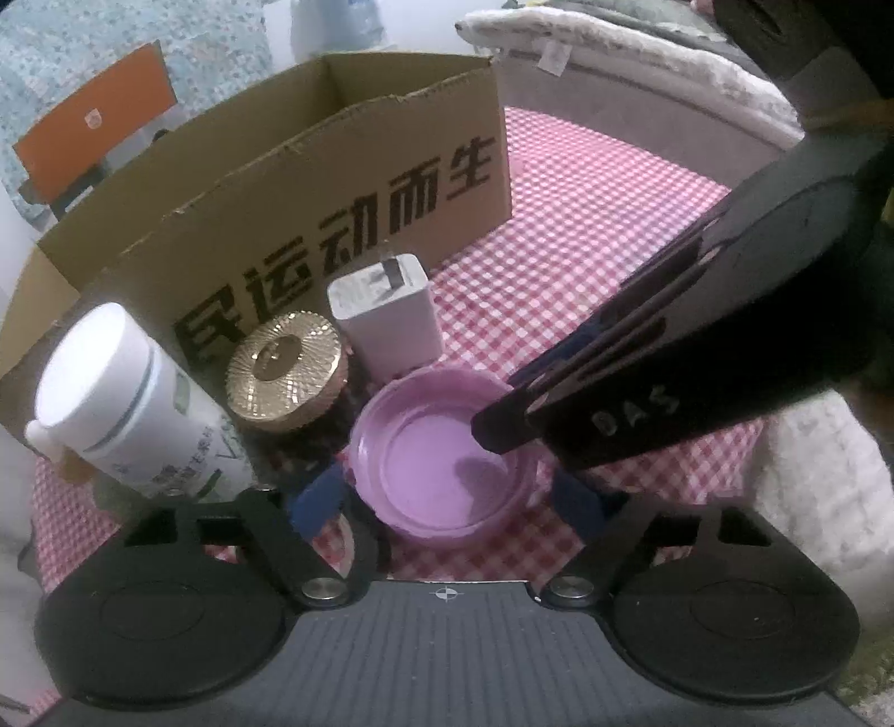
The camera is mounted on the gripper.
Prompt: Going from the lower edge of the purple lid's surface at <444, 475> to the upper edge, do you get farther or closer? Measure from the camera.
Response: farther

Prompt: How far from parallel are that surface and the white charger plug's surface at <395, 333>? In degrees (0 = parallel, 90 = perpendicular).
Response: 90°

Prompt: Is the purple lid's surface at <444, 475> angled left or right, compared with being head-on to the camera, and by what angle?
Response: 12° left

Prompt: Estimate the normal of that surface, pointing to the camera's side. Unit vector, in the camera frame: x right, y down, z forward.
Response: [-0.18, -0.59, -0.79]

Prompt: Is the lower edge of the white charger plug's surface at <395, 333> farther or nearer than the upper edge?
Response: farther

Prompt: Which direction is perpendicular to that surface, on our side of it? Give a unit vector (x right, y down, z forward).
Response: [0.35, 0.71, -0.61]

